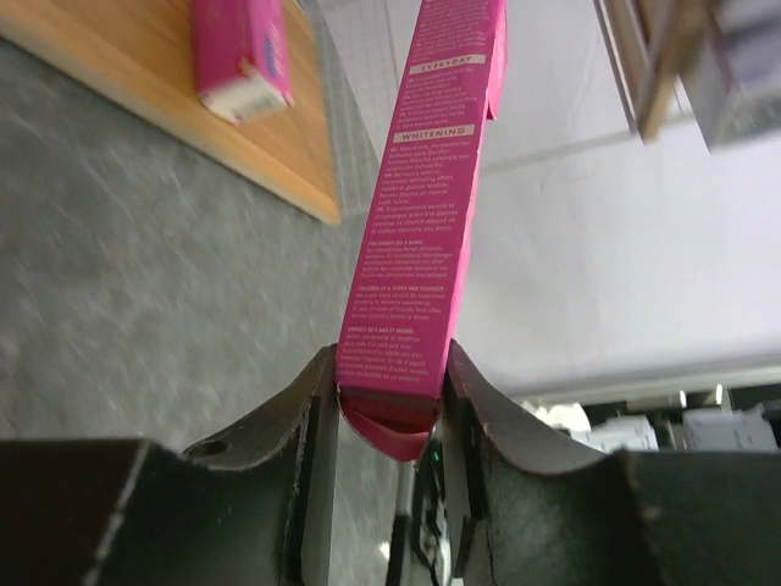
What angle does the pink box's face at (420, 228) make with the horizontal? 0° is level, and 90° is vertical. 88 deg
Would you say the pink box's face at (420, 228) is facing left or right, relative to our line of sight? left
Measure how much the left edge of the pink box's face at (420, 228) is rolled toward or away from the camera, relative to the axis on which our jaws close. 18 deg away
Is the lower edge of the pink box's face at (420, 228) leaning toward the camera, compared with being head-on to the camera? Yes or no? yes
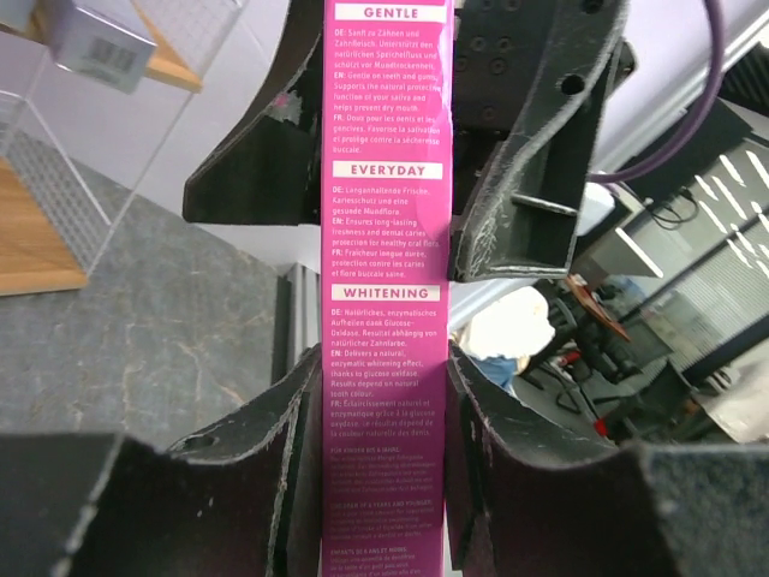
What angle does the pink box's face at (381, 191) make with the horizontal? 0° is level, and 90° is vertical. 67 deg
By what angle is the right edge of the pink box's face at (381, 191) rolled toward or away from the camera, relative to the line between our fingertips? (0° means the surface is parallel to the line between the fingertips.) 3 deg away
